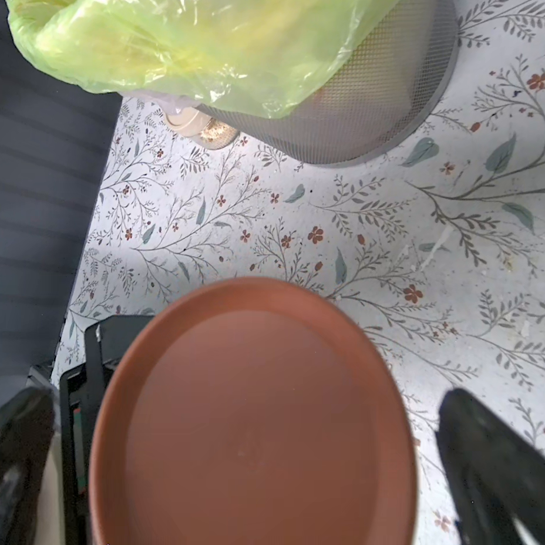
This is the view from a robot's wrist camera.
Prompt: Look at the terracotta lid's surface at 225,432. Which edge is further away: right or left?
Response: The left edge

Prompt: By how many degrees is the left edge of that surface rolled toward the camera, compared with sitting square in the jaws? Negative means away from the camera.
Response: -11

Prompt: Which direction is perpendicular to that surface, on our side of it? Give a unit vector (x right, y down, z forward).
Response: x=-0.15, y=-0.31, z=-0.94

